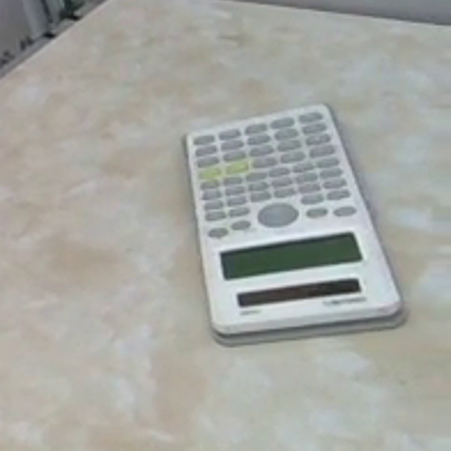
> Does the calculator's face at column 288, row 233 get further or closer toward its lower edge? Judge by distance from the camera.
closer
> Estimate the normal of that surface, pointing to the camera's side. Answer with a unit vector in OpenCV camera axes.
[-0.17, -0.74, -0.65]
